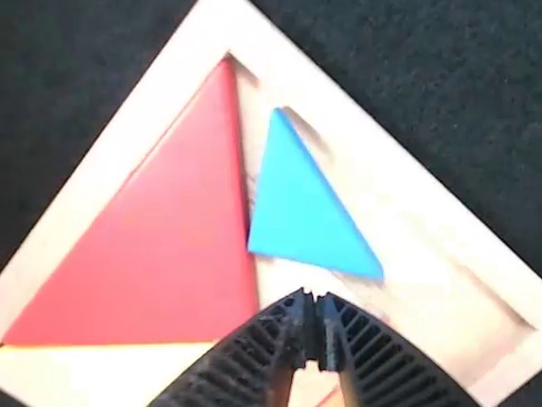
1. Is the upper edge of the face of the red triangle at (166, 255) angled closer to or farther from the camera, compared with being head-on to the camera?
Closer
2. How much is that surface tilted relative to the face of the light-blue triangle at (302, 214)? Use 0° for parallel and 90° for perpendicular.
0°
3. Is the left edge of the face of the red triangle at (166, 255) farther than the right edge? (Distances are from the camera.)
Yep
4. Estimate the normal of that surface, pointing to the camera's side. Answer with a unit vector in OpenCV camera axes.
(-0.13, 0.29, -0.95)
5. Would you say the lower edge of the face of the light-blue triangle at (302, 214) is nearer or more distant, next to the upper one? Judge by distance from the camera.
More distant
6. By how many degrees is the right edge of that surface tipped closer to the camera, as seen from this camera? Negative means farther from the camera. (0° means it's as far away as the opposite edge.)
4
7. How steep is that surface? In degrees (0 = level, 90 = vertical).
1°
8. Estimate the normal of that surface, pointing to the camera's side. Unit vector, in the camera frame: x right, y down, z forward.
(-0.13, 0.28, -0.95)
